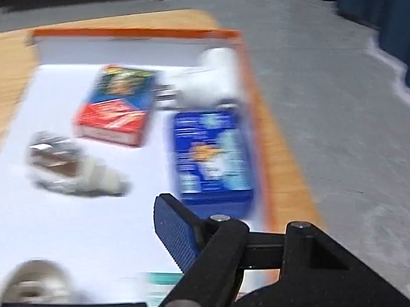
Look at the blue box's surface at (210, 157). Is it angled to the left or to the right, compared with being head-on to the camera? Right
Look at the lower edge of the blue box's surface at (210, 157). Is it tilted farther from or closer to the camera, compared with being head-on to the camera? Closer
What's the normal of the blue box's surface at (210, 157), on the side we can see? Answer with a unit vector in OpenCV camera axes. [0.12, -0.65, -0.75]
